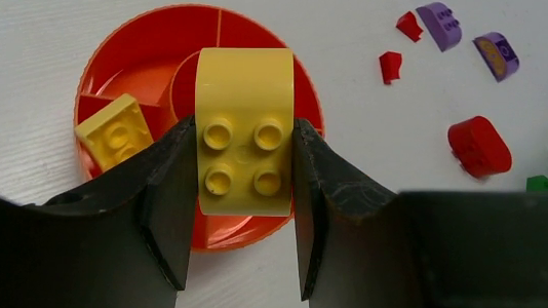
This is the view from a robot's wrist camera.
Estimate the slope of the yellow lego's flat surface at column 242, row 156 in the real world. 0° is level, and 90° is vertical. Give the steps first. Normal (right, down, forward): x=0.01, y=0.41, z=-0.91
Up: x=0.43, y=-0.23, z=-0.87
Result: 45 degrees
